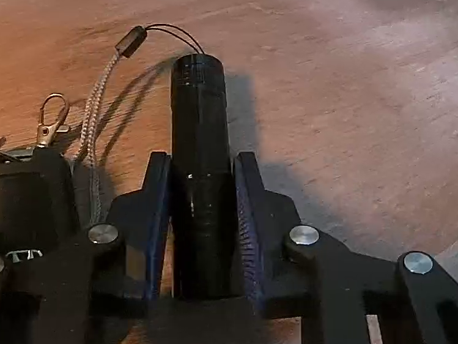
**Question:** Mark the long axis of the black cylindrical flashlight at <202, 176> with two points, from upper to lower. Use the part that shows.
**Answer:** <196, 51> and <208, 300>

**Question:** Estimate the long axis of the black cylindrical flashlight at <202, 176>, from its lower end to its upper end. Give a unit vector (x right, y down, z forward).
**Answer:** (-0.08, -0.91, 0.40)

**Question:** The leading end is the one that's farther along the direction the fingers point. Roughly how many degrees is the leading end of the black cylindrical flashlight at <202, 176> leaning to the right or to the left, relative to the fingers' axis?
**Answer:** left by 3°

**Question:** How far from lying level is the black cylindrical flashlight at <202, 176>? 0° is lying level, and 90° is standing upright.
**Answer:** 1°

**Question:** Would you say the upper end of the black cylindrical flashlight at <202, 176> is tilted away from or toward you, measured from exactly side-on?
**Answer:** away

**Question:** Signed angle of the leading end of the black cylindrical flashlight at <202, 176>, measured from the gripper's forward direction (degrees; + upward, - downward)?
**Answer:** 35

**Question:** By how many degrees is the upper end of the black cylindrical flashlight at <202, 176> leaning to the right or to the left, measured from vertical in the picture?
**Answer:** left by 3°

